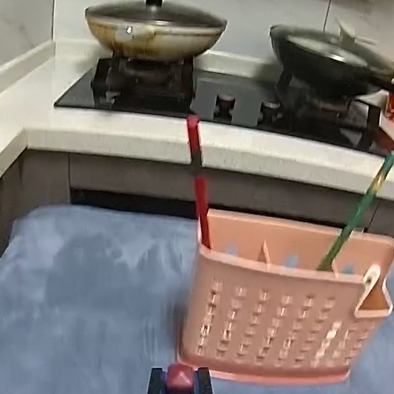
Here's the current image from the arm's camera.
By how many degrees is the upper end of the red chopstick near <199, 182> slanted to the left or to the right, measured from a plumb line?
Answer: 14 degrees to the left
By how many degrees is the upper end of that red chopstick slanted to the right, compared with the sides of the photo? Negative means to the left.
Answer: -7
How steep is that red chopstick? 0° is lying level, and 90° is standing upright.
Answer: 76 degrees
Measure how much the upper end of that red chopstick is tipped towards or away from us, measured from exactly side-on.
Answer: 32 degrees towards us
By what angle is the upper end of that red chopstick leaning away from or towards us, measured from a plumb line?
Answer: 3 degrees towards us
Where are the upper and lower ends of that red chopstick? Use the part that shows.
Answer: <191, 114> and <206, 249>
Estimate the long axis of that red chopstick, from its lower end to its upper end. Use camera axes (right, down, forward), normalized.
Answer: (-0.10, -0.83, -0.55)
